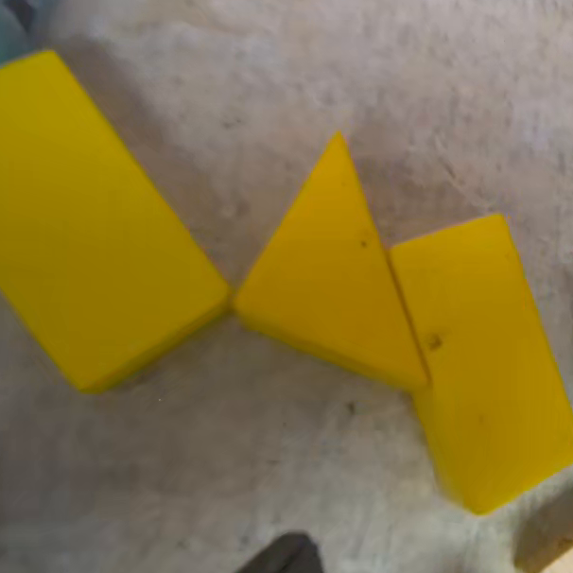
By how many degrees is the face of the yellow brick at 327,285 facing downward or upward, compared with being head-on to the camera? up by 9 degrees
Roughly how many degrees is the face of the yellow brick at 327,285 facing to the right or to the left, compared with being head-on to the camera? right by 3 degrees
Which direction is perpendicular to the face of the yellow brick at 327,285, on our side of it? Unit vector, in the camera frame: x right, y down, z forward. (0.00, -0.16, -0.99)
